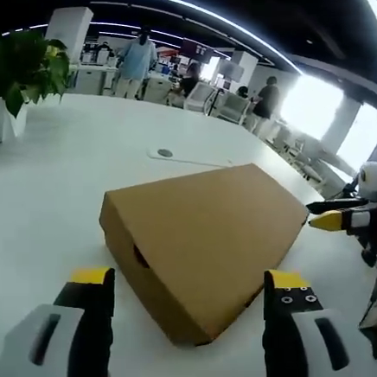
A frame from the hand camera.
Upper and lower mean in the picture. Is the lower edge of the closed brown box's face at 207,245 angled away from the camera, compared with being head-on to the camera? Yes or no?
no
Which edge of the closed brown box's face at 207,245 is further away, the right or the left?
the right edge
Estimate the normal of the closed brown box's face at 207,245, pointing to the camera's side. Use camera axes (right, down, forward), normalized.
(0.31, -0.76, -0.57)
